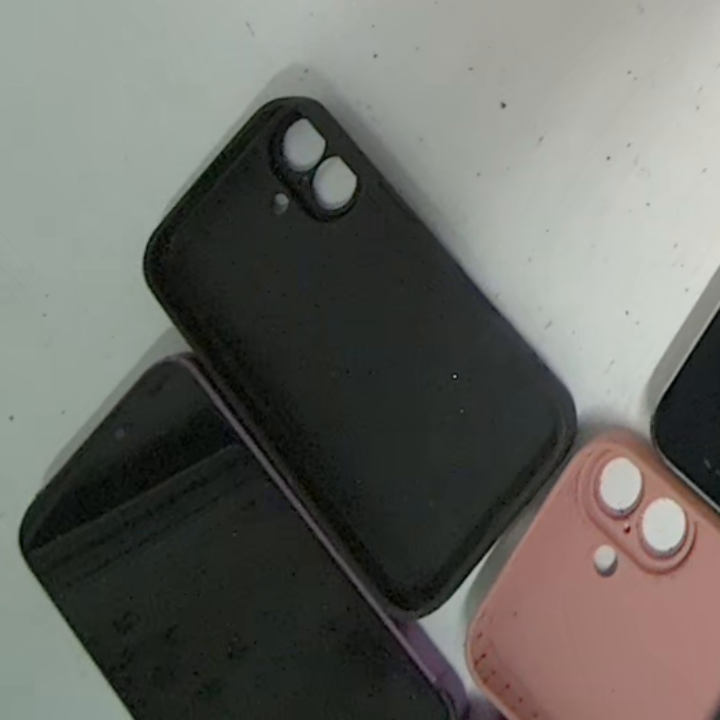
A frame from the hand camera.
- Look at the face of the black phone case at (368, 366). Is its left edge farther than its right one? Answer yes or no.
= yes
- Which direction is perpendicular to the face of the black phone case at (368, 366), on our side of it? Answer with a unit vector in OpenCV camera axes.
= (-0.57, 0.12, -0.81)
